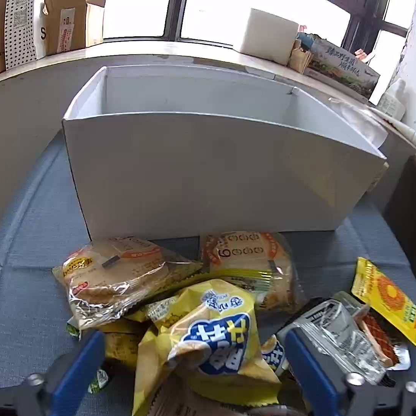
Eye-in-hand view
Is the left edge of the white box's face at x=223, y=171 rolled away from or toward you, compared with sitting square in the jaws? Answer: Toward me
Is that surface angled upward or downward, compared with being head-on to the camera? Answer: Downward
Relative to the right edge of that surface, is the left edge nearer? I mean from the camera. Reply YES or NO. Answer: YES
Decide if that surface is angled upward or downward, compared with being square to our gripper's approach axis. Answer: Downward
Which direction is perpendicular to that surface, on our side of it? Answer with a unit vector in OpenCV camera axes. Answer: [0.23, 0.70, -0.68]
